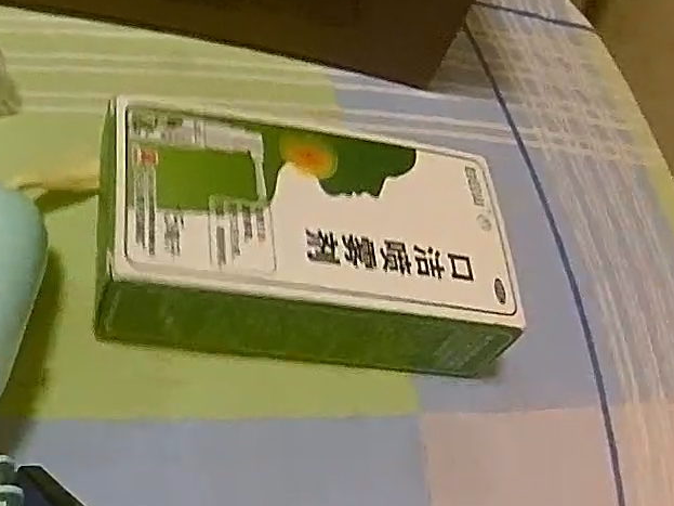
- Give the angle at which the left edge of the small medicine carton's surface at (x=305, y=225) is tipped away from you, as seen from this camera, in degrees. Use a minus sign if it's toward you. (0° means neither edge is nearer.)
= -24
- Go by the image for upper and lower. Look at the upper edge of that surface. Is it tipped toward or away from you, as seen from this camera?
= away from me
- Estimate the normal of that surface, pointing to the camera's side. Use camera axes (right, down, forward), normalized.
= [0.38, -0.50, -0.78]
